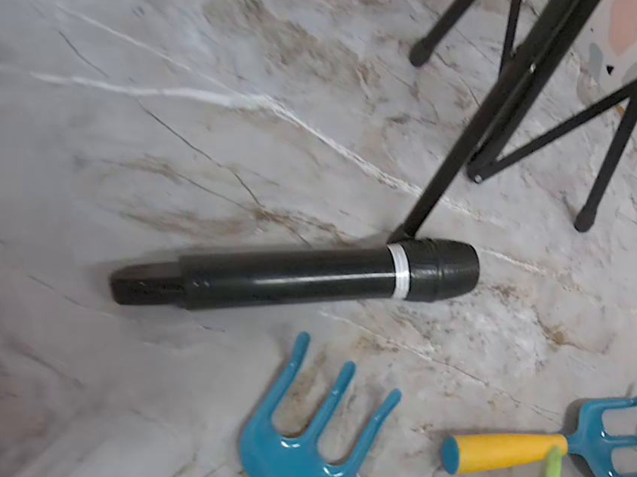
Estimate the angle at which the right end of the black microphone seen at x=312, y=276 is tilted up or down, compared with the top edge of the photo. up by 3°
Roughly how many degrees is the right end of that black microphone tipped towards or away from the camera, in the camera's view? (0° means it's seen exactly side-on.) away by 11°
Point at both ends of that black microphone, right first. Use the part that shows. x=478, y=268 and x=110, y=287
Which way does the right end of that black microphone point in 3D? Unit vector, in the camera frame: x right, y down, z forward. [0.98, -0.05, 0.18]
